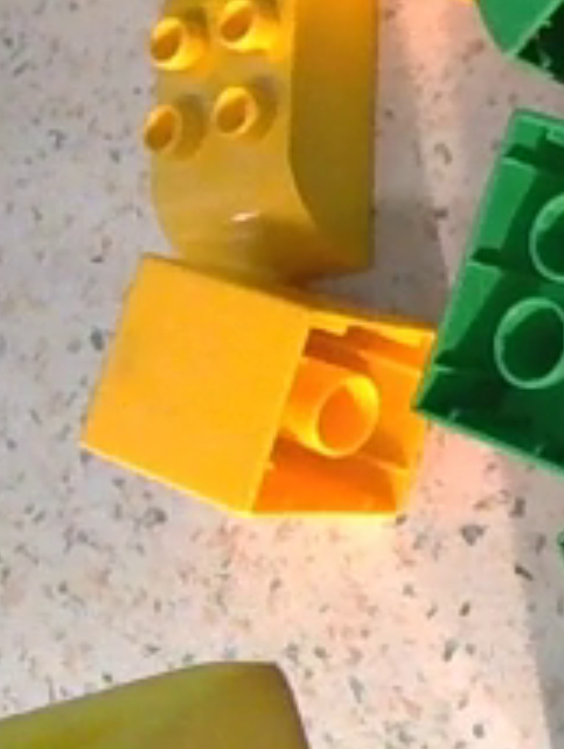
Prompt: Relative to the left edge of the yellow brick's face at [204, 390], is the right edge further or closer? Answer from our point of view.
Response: closer

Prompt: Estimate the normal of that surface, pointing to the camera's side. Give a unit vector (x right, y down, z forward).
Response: (-0.72, -0.12, -0.68)

